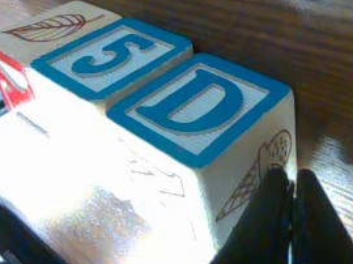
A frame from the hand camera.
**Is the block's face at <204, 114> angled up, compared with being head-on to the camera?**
Yes.

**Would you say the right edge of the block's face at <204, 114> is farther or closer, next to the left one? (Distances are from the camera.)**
Closer.

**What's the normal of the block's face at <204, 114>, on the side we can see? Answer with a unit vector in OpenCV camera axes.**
(-0.18, -0.75, -0.63)

